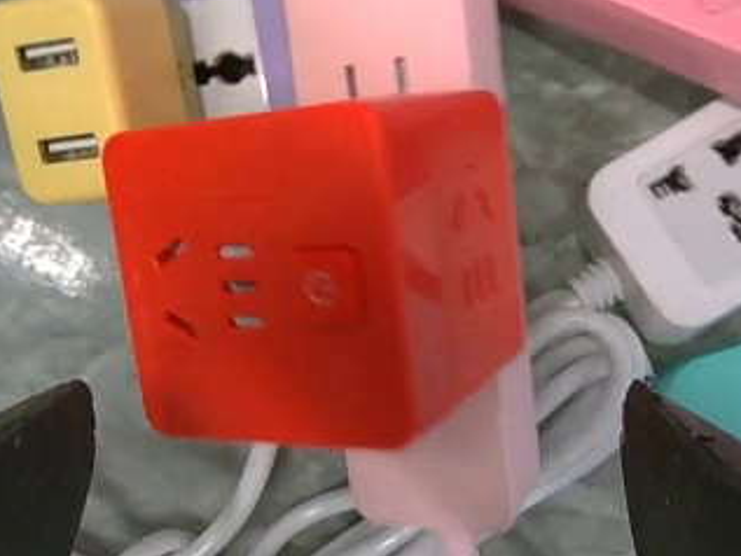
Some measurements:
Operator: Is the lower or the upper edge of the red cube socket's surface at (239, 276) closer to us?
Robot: Upper.
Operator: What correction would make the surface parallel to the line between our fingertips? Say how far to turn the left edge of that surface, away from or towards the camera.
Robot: Turn it 26 deg towards the camera.
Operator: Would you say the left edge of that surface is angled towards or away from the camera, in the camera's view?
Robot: Away.
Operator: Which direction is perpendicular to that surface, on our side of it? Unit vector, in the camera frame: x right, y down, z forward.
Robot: (-0.46, 0.20, -0.86)
